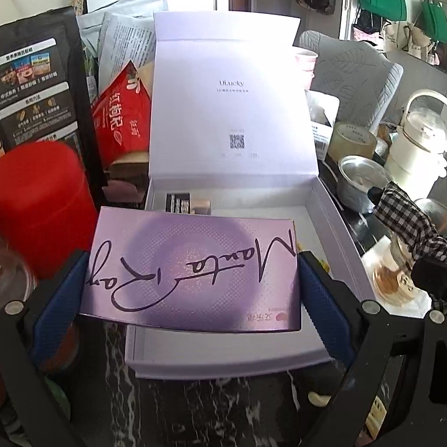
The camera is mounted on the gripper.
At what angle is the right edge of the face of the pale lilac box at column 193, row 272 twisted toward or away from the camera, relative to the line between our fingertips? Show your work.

Normal (right, down, forward): [0.12, -0.39, -0.92]
Line between the fingertips: [0.99, -0.01, 0.14]
Result: 1 degree toward the camera

